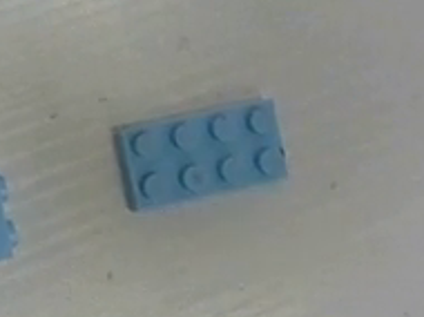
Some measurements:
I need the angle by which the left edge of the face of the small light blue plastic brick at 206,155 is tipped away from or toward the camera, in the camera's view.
28° toward the camera
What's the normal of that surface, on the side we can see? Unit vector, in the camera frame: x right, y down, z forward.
(0.47, -0.08, -0.88)
